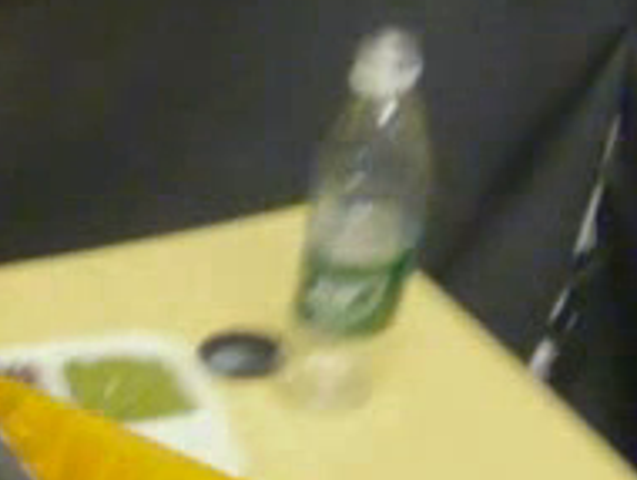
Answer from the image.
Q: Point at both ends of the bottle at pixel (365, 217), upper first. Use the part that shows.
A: (397, 31) and (313, 401)
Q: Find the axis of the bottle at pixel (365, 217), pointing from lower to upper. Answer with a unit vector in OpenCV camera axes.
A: [0.15, -0.89, -0.43]
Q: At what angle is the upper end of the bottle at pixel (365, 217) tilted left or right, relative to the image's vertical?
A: right by 13°
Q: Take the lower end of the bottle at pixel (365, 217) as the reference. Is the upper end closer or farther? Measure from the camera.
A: closer
